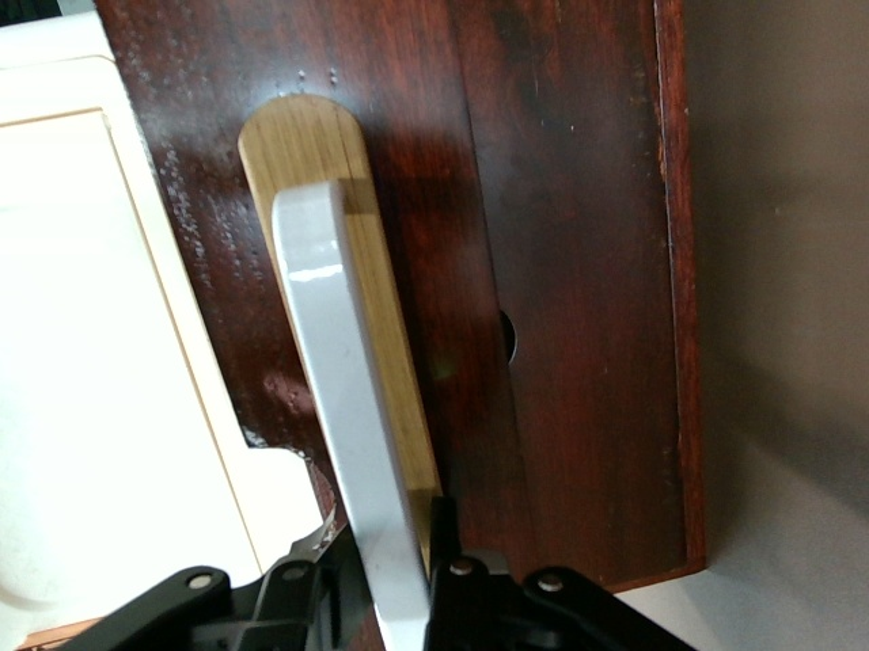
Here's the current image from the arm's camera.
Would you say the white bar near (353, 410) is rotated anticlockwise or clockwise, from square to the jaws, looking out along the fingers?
anticlockwise

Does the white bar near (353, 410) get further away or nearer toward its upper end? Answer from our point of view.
nearer

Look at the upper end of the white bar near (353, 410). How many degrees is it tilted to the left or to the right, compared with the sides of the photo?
left by 15 deg

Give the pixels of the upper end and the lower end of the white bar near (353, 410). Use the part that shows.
(294, 188) and (417, 650)

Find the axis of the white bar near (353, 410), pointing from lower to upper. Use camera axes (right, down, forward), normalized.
[-0.20, -0.95, -0.26]

